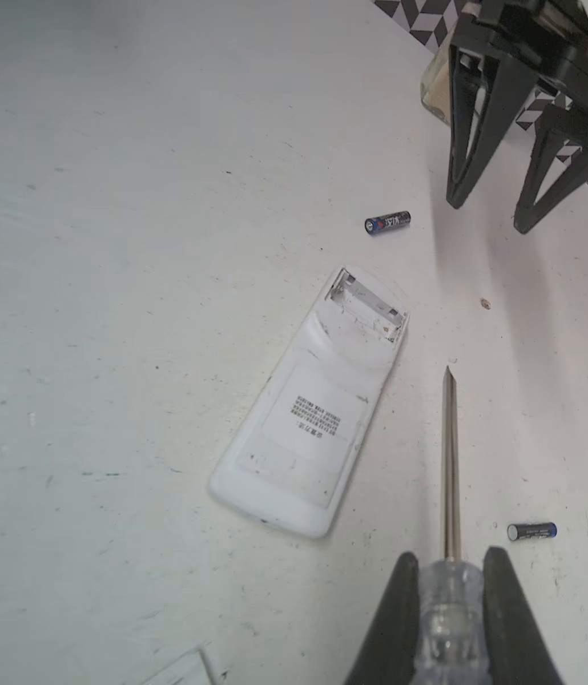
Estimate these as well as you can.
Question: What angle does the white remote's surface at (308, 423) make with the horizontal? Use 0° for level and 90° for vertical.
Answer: 2°

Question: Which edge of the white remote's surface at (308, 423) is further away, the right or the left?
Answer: The right edge

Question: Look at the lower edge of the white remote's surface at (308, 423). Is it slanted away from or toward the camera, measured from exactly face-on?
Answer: Toward the camera

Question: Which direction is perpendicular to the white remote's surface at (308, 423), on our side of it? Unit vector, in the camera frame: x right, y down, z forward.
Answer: x=0.32, y=-0.46, z=-0.83

